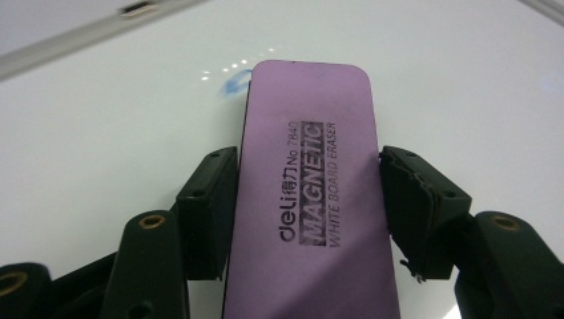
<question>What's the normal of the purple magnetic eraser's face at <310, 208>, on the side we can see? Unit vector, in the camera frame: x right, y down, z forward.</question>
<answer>[0.07, -0.43, -0.90]</answer>
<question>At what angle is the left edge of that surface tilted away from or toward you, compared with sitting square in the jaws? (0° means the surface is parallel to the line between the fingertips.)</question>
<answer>Toward by 4°.</answer>
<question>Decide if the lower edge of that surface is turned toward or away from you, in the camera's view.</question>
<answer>Toward.</answer>
